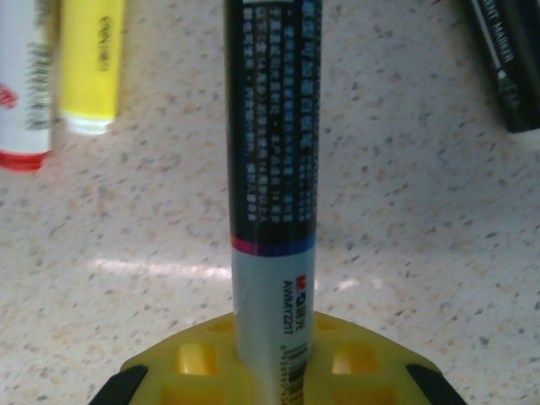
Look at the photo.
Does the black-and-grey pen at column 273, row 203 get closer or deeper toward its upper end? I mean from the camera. closer
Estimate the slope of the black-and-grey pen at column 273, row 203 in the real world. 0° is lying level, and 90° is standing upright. 3 degrees
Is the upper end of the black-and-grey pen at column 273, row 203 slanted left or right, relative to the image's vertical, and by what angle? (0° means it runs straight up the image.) 0 degrees
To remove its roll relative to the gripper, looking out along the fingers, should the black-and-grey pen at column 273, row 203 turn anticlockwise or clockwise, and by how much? 0 degrees
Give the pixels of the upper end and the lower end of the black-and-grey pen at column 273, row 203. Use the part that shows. column 272, row 0 and column 275, row 404
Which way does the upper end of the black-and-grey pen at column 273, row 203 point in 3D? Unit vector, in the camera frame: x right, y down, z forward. [-0.01, -0.97, -0.24]
